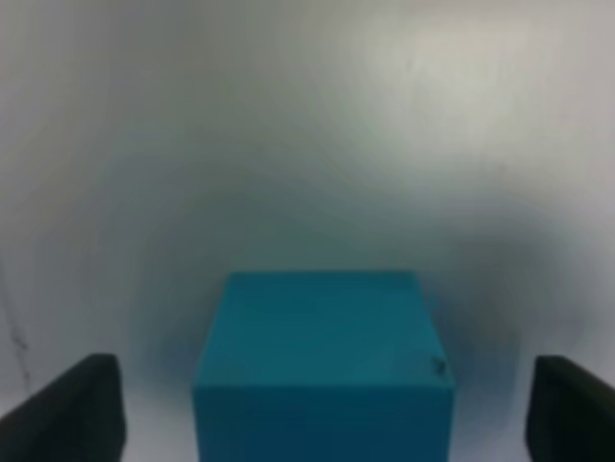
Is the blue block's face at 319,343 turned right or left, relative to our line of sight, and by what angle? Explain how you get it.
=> Normal (right, down, forward): [0.01, -0.92, -0.38]
Result: Right by 2 degrees.
